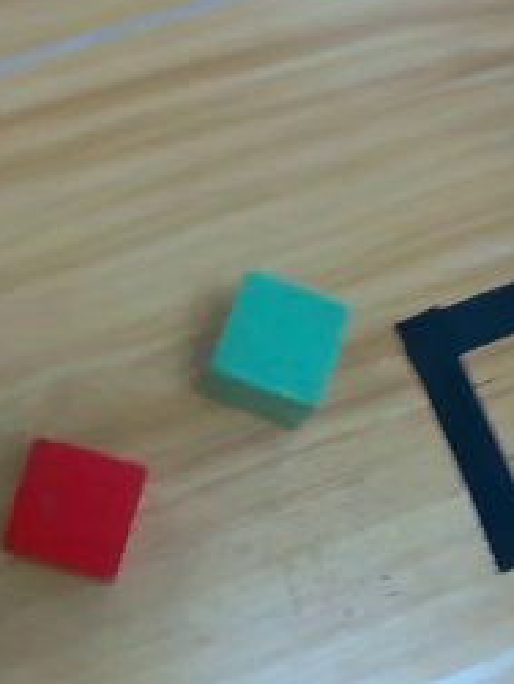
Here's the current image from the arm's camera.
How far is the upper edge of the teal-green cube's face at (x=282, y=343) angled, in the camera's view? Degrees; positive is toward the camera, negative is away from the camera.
-16
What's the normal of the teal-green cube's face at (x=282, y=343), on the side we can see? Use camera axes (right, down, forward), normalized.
x=0.14, y=-0.27, z=-0.95
